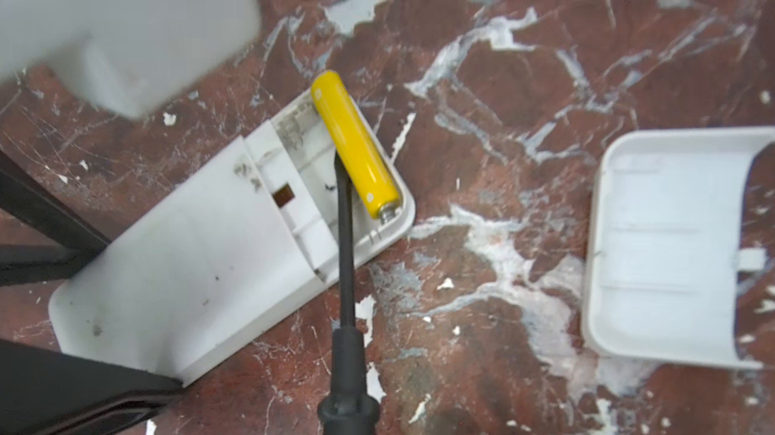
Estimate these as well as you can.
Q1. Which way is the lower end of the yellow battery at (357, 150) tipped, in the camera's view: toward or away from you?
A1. Toward me.

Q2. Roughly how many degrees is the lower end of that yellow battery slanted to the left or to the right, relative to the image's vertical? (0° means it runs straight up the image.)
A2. 26 degrees to the right.

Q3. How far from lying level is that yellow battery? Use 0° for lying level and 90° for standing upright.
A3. 4 degrees.

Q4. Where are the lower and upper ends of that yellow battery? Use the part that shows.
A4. (390, 218) and (320, 74)

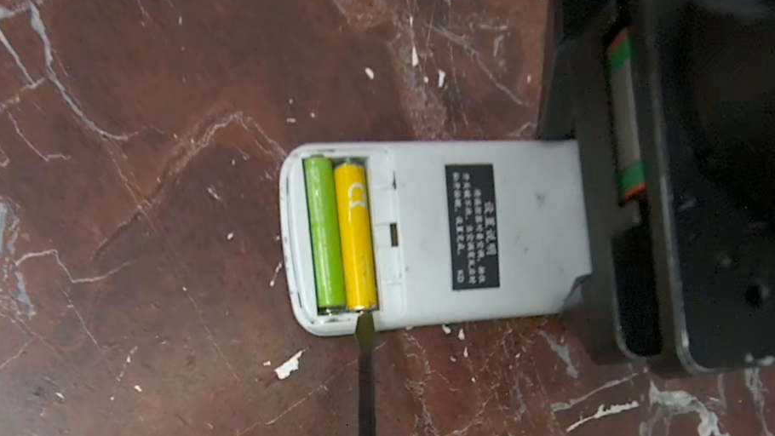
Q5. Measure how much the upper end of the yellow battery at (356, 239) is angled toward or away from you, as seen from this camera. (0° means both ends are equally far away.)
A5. 11 degrees away from me.

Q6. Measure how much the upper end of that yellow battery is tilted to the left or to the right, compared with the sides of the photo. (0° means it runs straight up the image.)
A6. 6 degrees to the left.

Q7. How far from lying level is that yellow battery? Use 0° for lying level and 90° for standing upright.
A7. 2 degrees.

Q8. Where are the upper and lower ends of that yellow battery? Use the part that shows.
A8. (347, 161) and (364, 312)

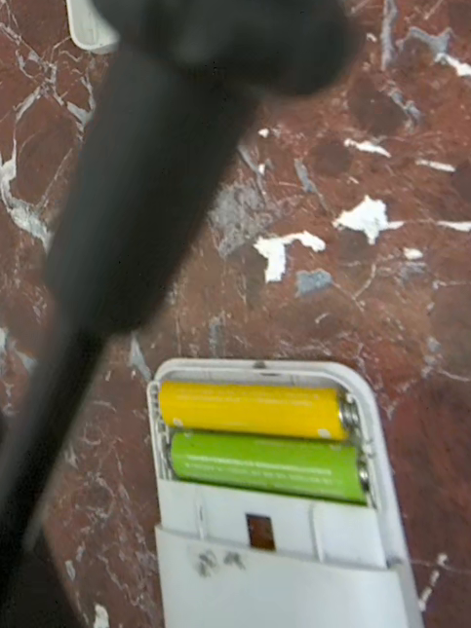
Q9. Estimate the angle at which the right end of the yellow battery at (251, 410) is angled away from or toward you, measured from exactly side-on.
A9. 19 degrees toward me.

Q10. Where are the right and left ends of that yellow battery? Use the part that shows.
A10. (355, 420) and (158, 400)

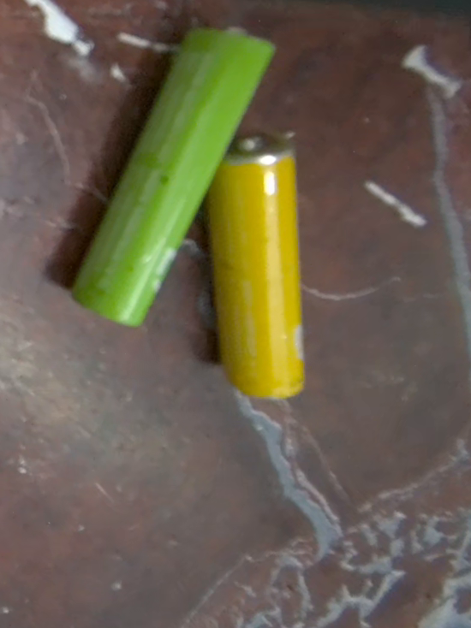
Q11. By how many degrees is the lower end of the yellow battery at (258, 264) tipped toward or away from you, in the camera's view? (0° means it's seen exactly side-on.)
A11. 31 degrees away from me.

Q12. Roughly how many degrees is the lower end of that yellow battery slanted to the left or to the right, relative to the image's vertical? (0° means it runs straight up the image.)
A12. 3 degrees to the right.

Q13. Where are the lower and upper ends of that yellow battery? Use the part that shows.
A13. (265, 398) and (251, 136)

